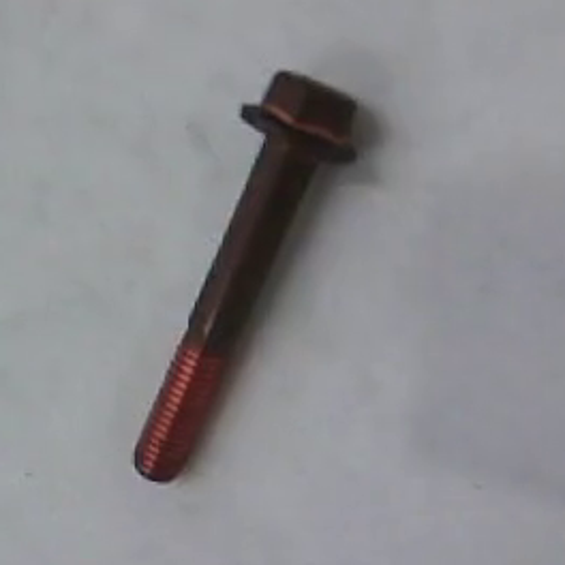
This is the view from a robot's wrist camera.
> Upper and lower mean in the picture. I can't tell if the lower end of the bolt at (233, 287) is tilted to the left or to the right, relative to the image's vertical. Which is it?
to the left
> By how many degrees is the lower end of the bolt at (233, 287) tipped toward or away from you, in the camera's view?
10 degrees away from me
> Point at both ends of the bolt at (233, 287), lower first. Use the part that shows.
(151, 480) and (321, 82)
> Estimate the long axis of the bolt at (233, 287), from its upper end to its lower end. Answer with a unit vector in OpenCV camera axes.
x=-0.39, y=0.91, z=0.15
